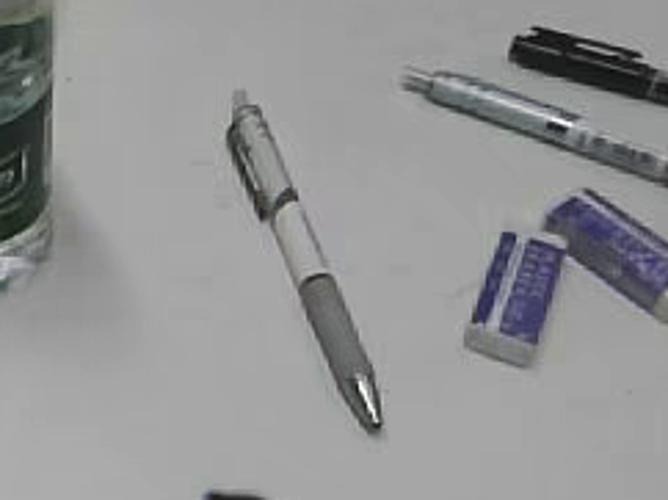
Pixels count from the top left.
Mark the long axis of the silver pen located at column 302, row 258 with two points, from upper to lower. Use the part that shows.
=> column 230, row 94 and column 378, row 428
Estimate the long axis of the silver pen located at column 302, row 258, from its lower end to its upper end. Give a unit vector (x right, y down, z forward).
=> x=-0.32, y=-0.73, z=0.60
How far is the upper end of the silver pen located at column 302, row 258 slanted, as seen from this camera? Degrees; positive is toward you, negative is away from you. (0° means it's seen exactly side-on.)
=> -38
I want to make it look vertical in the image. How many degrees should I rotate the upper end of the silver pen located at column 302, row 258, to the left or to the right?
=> Turn it to the right by 24°.
